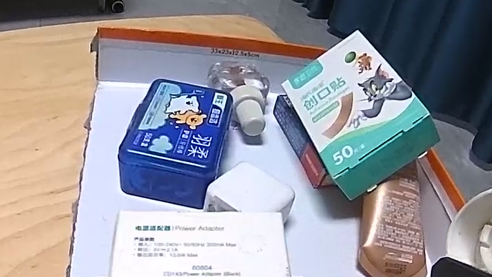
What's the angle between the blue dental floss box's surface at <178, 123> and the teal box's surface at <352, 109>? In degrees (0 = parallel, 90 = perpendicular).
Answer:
46°
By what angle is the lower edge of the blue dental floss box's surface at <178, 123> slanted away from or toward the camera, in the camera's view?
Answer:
Toward by 54°
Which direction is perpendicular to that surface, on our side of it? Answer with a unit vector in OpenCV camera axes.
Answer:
[0.19, -0.79, -0.59]
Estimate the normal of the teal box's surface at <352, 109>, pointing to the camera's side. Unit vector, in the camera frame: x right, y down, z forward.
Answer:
[-0.54, -0.52, -0.66]
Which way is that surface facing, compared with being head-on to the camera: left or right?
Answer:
Left
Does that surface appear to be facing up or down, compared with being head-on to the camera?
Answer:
Up
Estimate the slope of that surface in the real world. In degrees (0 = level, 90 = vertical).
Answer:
46°
